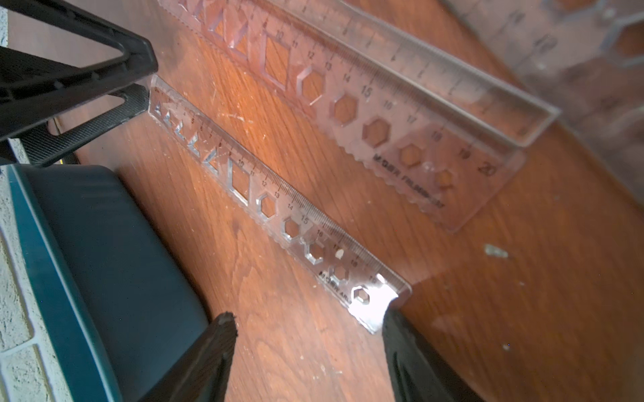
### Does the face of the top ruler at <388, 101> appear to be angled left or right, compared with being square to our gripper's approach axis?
Left.

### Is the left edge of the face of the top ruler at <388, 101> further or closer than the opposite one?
Further.

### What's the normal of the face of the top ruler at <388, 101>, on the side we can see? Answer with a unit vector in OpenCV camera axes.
(-0.50, 0.16, -0.85)

